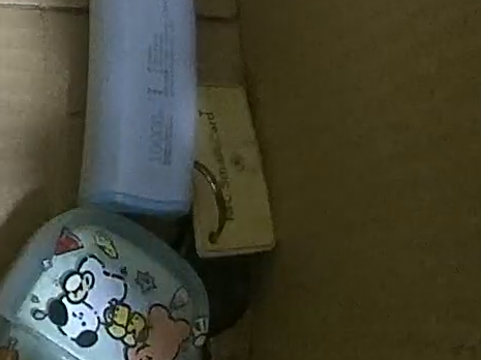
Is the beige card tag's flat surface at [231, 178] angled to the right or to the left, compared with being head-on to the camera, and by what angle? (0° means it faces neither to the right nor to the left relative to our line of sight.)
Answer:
44° to the right
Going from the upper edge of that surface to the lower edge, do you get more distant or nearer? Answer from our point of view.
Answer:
nearer
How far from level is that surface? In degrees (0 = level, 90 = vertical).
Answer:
15°
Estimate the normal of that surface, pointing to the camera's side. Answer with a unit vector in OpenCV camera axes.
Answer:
[0.67, -0.31, -0.68]
